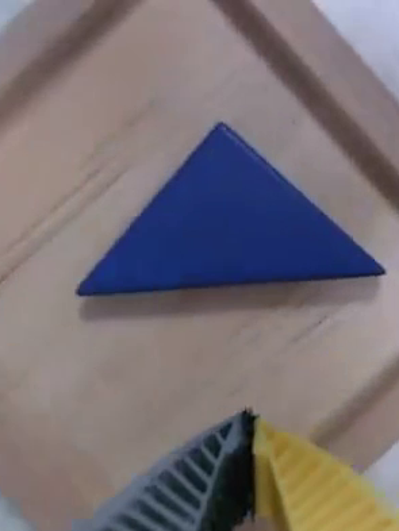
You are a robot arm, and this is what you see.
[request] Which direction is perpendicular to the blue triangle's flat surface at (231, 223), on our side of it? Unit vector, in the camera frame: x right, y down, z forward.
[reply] x=-0.12, y=-0.07, z=-0.99
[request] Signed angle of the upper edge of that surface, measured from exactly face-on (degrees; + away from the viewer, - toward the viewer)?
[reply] 8
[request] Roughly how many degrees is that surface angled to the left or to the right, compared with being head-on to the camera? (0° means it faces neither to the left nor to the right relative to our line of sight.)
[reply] Left by 4°
